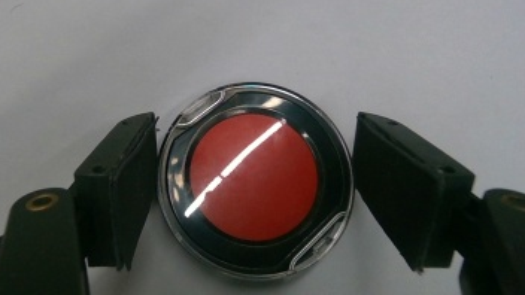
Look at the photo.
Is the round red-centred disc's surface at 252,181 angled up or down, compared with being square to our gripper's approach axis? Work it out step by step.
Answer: Normal (right, down, forward): x=0.14, y=-0.26, z=-0.95
Fingers: x=-0.12, y=-0.39, z=0.91
Result: Up.
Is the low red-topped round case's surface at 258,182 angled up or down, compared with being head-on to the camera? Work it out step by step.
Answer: Normal (right, down, forward): x=0.14, y=-0.25, z=-0.96
Result: Up.
